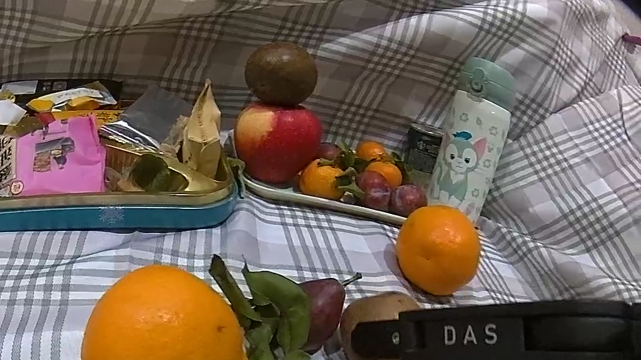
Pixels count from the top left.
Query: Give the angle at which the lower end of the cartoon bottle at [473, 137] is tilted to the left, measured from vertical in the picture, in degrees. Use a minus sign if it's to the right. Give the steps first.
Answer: Ends: lower [454, 213]; upper [487, 60]
Result: 12
